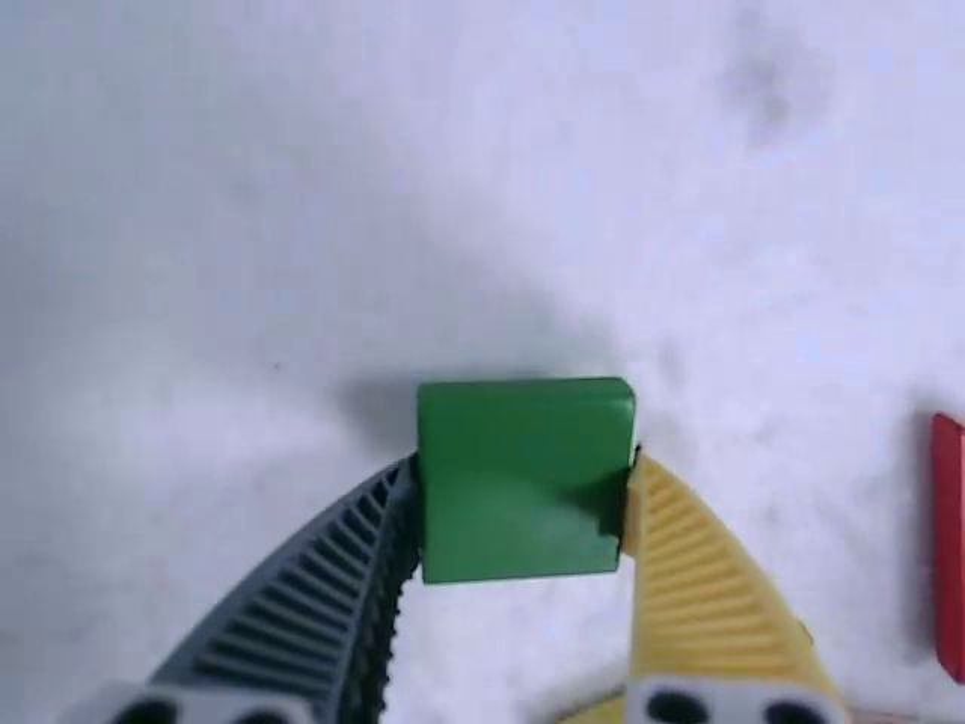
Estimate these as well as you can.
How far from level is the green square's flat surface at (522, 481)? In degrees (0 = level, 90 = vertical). 3°
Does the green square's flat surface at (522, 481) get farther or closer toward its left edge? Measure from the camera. Closer
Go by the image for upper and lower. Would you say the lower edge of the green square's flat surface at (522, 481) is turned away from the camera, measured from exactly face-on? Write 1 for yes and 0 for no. 1
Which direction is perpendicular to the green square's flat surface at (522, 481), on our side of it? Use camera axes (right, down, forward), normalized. [0.08, 0.35, -0.94]
